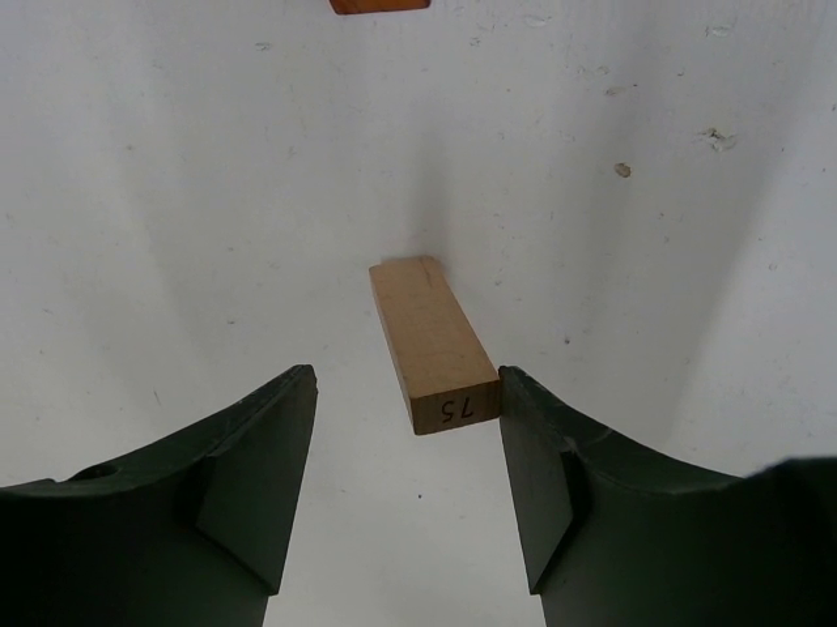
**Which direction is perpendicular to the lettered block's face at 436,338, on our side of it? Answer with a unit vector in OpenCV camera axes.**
[-0.07, -0.82, -0.57]

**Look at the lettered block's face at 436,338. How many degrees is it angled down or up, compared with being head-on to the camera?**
Up by 53°

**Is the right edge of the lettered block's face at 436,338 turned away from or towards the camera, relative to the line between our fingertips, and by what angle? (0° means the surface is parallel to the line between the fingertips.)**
Towards the camera by 3°

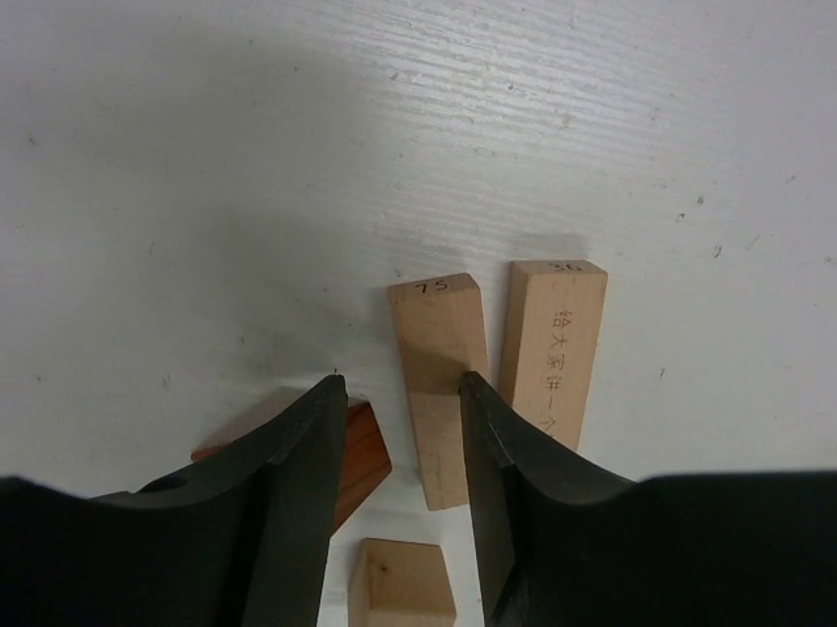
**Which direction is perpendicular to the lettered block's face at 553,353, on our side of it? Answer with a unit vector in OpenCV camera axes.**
[0.07, 0.36, -0.93]

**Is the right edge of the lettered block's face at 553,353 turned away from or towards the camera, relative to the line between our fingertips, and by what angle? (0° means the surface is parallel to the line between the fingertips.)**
Away from the camera by 4°

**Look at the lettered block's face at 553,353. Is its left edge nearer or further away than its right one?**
Nearer

